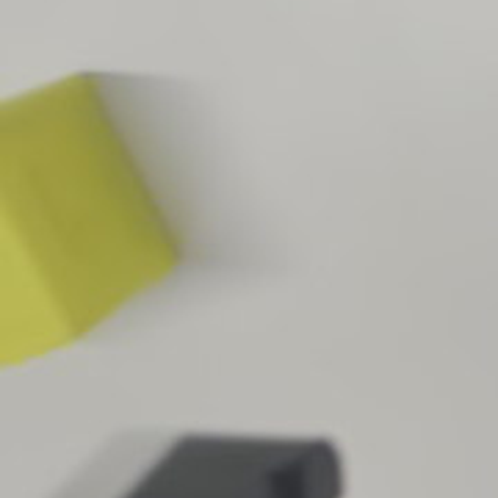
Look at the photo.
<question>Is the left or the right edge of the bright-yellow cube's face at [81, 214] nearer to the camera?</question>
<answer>Left.</answer>
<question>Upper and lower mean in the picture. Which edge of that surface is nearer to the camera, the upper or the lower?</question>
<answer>Lower.</answer>
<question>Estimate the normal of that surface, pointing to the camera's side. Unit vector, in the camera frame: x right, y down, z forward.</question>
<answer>[0.81, -0.32, -0.49]</answer>
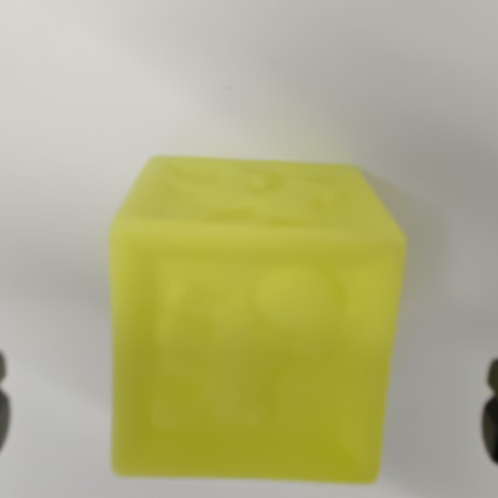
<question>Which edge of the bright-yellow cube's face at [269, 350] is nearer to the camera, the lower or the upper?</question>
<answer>Upper.</answer>
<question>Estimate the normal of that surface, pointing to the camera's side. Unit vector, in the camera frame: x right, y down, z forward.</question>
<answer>[-0.02, 0.31, -0.95]</answer>
